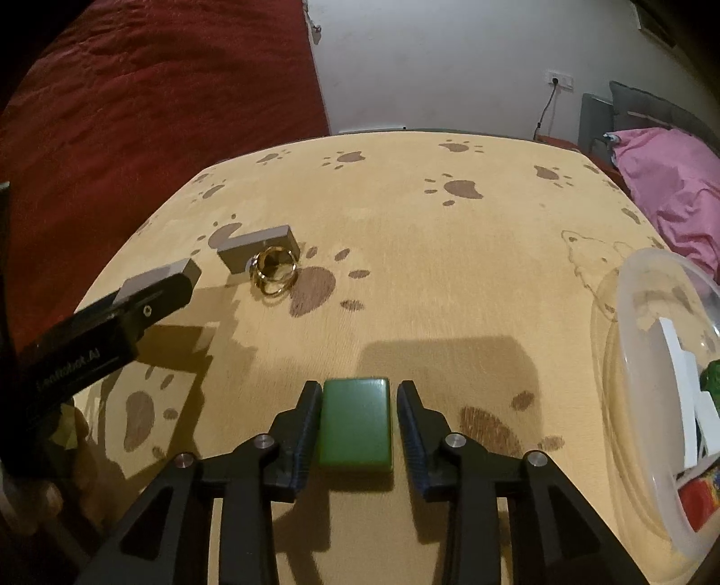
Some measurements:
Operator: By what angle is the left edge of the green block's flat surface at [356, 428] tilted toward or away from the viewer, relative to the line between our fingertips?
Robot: away by 11 degrees
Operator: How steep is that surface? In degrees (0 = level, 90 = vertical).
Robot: 3 degrees
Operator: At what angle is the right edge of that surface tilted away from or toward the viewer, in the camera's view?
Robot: toward by 12 degrees
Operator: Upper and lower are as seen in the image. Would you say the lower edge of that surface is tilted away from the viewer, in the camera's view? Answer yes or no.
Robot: no
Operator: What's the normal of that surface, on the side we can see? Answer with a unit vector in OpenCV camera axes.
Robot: (-0.18, -0.64, -0.74)
